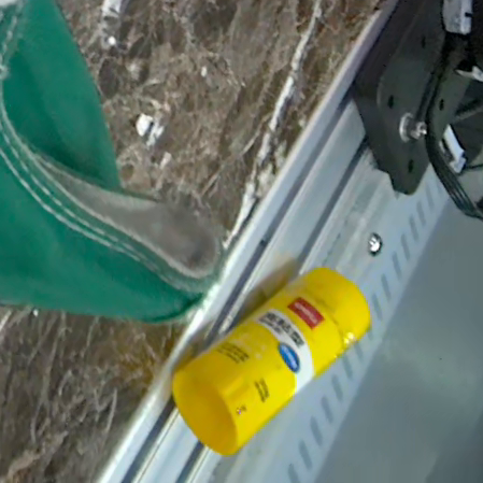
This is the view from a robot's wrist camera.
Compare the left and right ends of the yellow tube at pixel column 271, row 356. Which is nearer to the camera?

the left end

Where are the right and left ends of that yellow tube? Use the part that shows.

column 349, row 280 and column 193, row 432

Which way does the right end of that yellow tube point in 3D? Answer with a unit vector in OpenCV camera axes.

(0.53, -0.43, 0.73)

